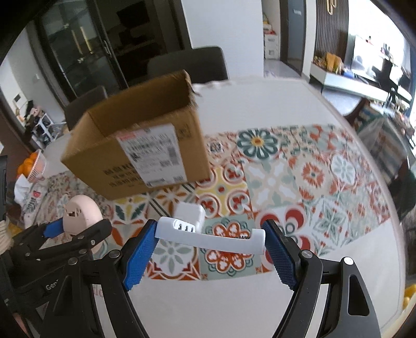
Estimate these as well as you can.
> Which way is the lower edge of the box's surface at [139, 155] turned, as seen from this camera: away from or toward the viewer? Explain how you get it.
Normal (right, down, forward): (0.16, 0.80, -0.57)
Result: Away.
